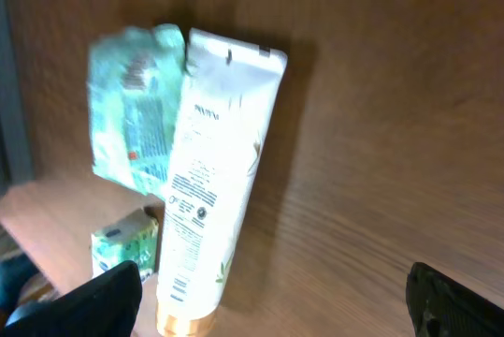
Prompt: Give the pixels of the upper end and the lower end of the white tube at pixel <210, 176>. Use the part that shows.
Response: <236, 39> and <183, 321>

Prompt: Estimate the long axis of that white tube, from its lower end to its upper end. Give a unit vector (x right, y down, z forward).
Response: x=0.21, y=-0.91, z=-0.35

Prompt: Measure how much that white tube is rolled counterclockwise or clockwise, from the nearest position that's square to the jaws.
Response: clockwise by 14°

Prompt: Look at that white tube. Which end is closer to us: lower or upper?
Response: the upper end

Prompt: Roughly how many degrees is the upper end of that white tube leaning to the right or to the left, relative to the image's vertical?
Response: to the right by 11°

